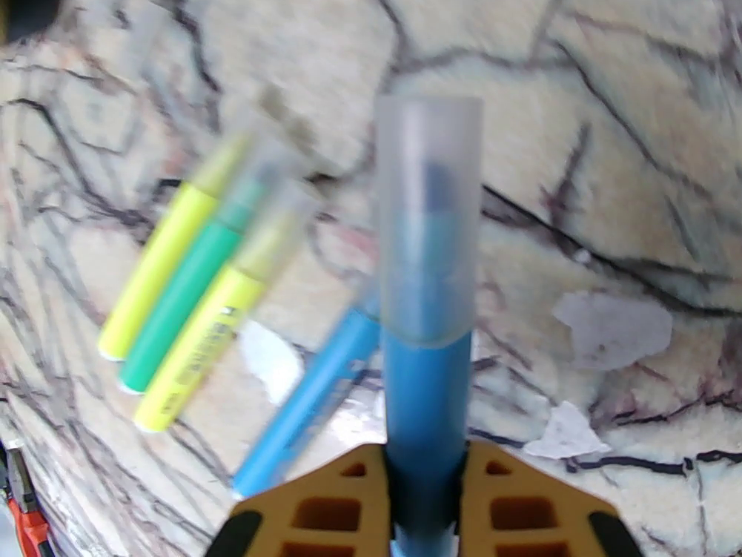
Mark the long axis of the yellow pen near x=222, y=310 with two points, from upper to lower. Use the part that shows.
x=311, y=189 and x=142, y=430
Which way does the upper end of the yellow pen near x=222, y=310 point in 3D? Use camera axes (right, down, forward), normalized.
(0.61, -0.74, -0.28)
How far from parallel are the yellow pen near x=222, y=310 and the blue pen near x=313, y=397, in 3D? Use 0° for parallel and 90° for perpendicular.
6°
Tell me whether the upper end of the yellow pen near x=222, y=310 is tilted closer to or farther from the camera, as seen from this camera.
closer
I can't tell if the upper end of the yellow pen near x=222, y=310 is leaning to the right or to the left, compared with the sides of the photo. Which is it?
right
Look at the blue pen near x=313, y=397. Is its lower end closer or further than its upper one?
further
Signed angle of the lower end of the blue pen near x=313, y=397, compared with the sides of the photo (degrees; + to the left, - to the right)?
35
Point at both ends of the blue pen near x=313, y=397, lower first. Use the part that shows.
x=242, y=499 and x=386, y=290
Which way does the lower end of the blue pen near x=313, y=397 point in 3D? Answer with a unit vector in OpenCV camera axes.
(-0.53, 0.80, 0.28)
